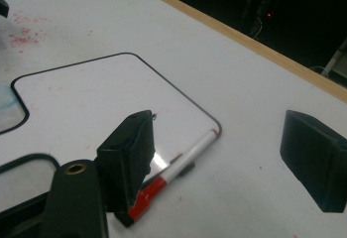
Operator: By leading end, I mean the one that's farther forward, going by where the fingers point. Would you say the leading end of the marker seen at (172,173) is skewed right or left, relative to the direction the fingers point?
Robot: Right
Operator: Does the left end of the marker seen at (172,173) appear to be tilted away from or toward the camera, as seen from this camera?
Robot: Toward the camera
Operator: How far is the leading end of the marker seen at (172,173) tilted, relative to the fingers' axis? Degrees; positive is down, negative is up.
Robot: -17
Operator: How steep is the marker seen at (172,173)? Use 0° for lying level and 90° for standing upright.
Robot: 1°
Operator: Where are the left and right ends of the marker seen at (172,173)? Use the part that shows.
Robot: (121,221) and (216,131)
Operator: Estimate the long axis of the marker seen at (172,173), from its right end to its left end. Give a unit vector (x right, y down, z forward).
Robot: [-0.66, 0.47, -0.59]
